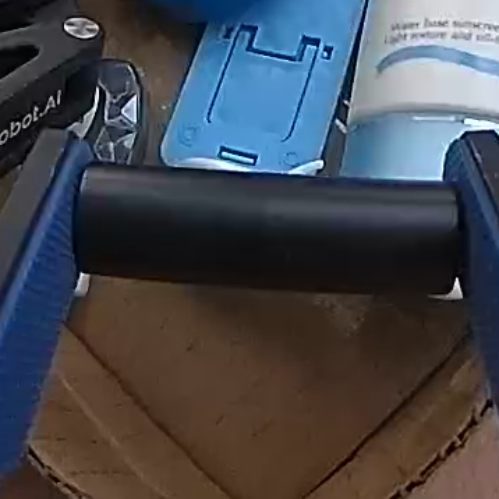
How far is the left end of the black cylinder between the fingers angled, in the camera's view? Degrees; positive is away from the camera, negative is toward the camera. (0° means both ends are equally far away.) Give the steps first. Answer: Ends: left (x=74, y=213); right (x=462, y=246)
Axis, right to left (right, down, forward): (-1.00, -0.09, -0.01)
Result: -2
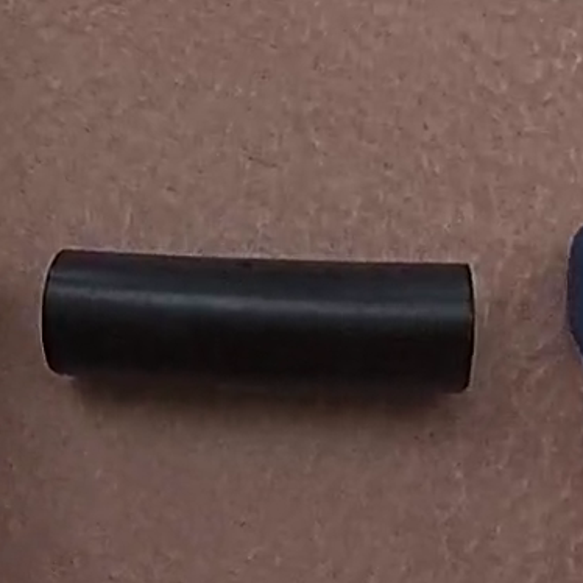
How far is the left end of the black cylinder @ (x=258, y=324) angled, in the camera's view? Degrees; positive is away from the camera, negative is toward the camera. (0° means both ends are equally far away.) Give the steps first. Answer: Ends: left (x=42, y=305); right (x=474, y=330)
Axis, right to left (right, down, forward): (-1.00, -0.05, 0.07)
Result: 6
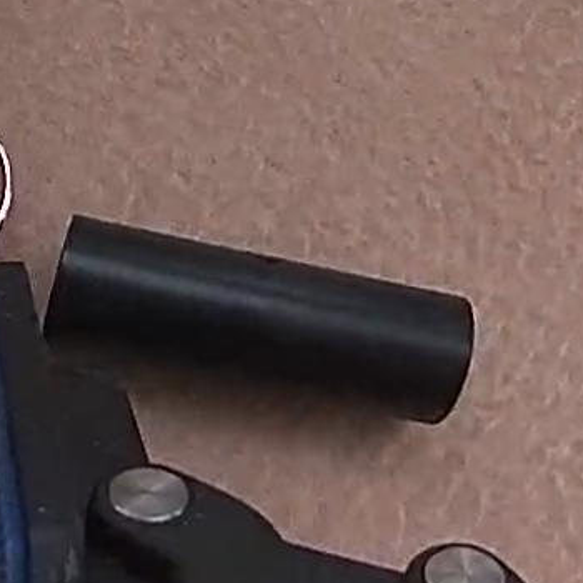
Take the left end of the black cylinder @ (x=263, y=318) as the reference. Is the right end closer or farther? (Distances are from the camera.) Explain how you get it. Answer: Ends: right (x=468, y=369); left (x=58, y=262)
Axis, left to right (right, down, forward): (0.95, 0.26, 0.18)
Result: farther
